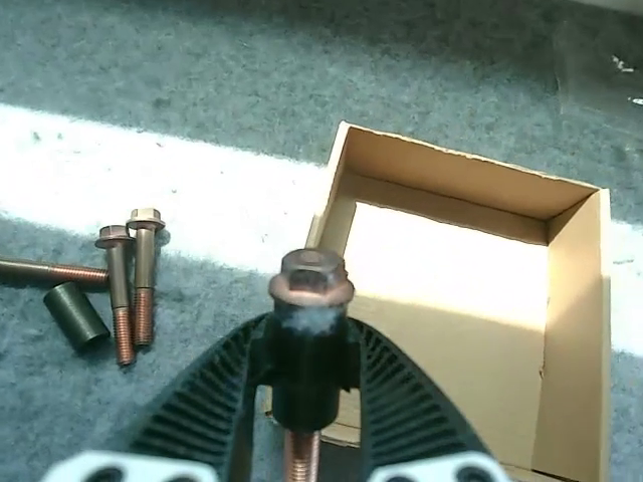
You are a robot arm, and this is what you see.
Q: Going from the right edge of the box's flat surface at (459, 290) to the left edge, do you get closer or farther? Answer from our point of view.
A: closer
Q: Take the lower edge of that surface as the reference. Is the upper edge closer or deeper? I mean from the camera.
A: deeper
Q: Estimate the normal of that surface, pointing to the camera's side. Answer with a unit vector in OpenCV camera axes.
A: [0.08, -0.34, -0.94]
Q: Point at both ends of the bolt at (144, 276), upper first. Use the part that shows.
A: (146, 208) and (142, 346)
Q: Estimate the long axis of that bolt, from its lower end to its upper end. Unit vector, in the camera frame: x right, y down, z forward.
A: [-0.06, -0.97, 0.23]
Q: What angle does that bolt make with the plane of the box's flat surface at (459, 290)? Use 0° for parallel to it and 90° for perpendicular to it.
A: 6°
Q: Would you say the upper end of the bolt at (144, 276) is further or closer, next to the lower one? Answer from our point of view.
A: further
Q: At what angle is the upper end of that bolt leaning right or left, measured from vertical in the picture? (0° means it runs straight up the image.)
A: 2° right
